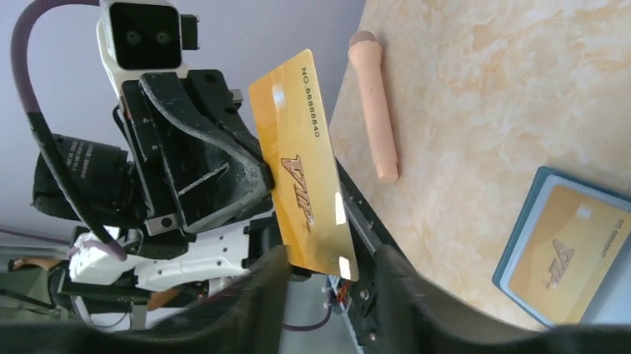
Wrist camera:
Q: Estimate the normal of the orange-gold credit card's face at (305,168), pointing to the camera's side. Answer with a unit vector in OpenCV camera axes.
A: x=-0.76, y=0.12, z=-0.64
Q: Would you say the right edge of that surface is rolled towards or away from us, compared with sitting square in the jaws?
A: Towards.
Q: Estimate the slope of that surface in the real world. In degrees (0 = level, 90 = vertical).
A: 25 degrees.
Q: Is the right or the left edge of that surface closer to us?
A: Right.
